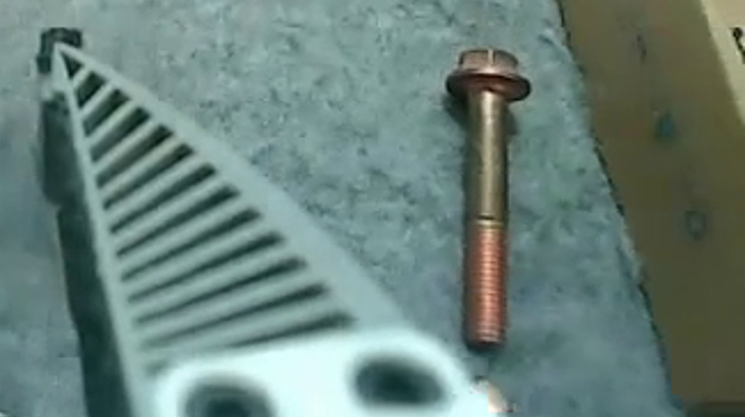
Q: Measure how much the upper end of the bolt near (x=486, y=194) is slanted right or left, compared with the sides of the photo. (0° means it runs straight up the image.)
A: 1° right
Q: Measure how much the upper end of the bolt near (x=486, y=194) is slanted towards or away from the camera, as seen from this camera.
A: 22° away
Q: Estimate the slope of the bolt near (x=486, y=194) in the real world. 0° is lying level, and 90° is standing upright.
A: 5°
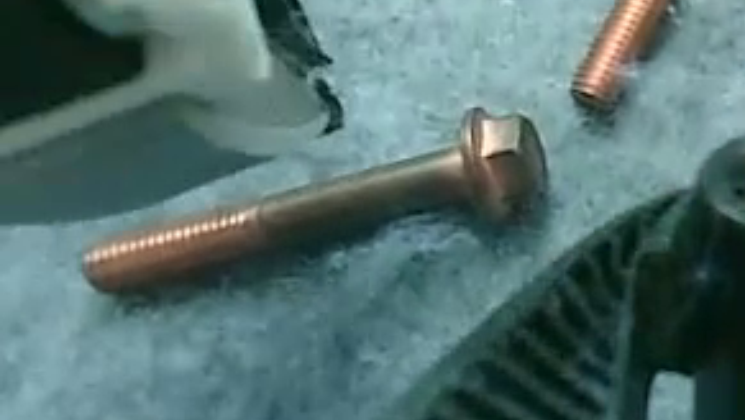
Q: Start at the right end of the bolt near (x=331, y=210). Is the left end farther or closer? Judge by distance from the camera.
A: farther
